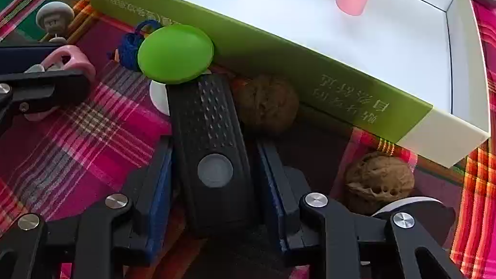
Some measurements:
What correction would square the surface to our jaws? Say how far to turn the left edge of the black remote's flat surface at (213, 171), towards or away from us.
turn it towards us by 3 deg
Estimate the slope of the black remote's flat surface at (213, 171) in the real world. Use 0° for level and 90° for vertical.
8 deg
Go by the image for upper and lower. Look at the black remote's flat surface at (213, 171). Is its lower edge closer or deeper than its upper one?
closer
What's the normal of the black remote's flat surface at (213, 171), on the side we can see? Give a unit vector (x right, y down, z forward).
[0.06, -0.30, -0.95]
